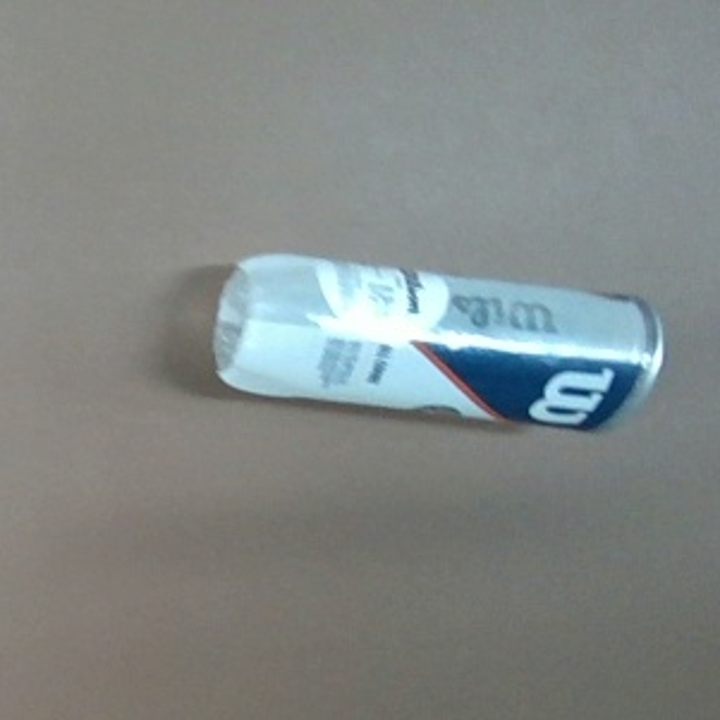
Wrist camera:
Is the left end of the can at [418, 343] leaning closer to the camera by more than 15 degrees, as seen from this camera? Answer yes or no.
yes

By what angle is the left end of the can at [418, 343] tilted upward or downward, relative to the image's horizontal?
7 degrees up

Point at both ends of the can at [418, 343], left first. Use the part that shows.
[216, 319] and [658, 371]

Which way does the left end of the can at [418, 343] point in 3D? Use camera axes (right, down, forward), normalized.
x=-0.93, y=-0.15, z=-0.35

